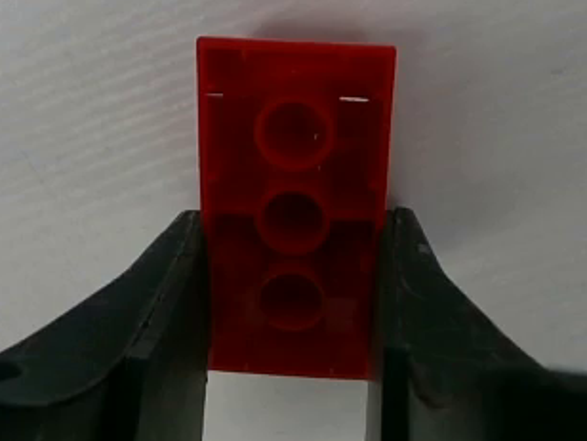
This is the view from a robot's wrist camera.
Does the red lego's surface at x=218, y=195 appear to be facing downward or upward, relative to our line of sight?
Downward

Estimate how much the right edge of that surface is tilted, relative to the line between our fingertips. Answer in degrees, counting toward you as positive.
2

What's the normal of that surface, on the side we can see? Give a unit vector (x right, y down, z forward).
[-0.06, 0.34, -0.94]

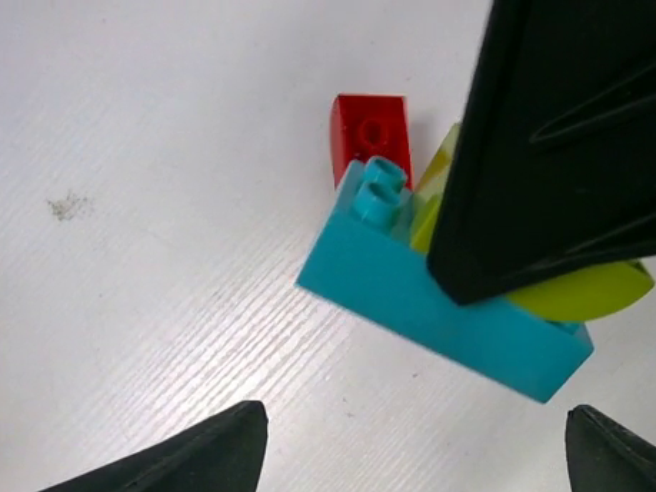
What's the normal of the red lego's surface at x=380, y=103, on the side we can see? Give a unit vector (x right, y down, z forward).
[-0.05, -0.13, -0.99]

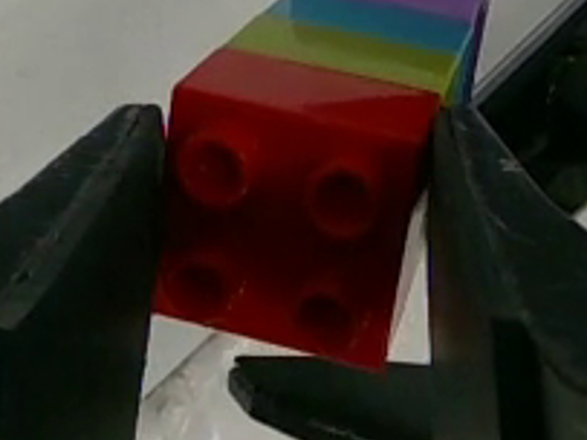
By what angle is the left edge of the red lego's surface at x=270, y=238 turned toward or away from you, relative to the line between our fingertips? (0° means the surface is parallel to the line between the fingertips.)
9° away from me

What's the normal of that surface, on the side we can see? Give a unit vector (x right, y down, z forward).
[-0.18, 0.39, -0.90]

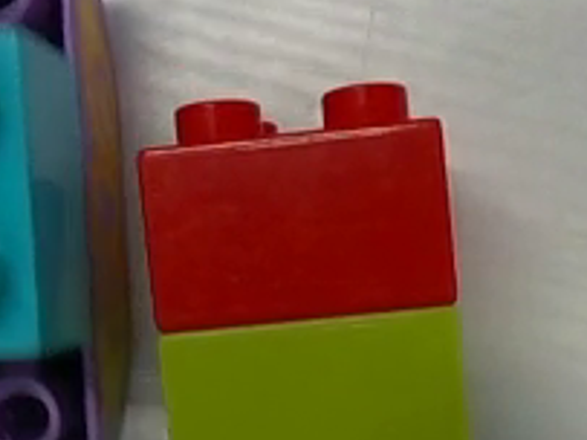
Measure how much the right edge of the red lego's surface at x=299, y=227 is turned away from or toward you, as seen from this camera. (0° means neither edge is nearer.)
5° toward me

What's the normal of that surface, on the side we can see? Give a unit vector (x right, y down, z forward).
[-0.09, -0.10, -0.99]

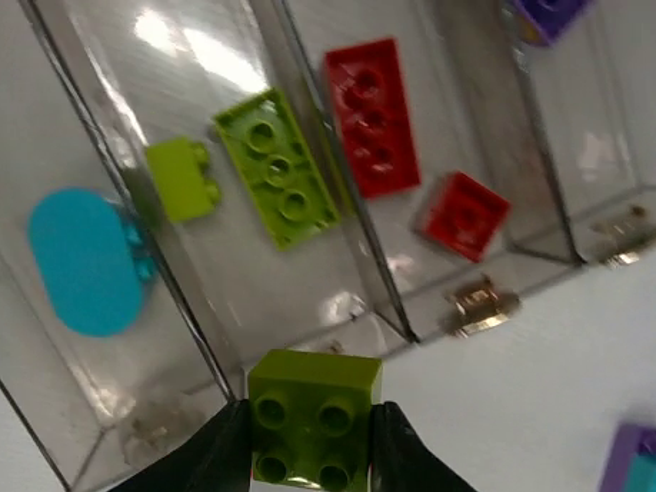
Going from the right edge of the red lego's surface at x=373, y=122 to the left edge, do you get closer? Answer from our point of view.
Yes

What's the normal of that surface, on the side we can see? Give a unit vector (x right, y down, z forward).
[0.16, 0.08, -0.98]

